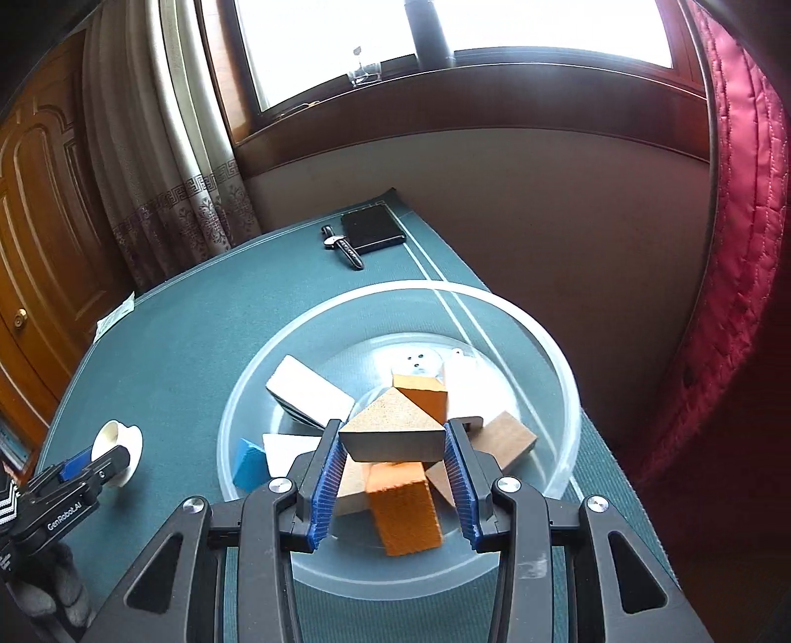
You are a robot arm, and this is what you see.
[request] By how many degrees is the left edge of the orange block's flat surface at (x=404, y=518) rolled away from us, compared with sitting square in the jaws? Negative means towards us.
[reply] 1
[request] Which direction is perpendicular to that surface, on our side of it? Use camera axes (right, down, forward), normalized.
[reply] x=-0.01, y=-0.15, z=-0.99
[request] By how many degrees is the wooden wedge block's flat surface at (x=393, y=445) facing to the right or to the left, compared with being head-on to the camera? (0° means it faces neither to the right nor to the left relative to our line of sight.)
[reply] left by 2 degrees
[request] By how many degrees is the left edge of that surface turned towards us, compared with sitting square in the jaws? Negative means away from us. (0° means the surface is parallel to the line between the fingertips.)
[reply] 0
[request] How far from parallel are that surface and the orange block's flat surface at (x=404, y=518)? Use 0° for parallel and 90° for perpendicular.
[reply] 41 degrees
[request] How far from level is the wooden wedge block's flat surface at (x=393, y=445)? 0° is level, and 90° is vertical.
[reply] 83 degrees
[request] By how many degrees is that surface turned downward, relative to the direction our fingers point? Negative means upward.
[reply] 23
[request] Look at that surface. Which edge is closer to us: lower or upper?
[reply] upper
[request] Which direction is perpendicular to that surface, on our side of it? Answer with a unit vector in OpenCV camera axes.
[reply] x=-0.01, y=0.54, z=-0.84
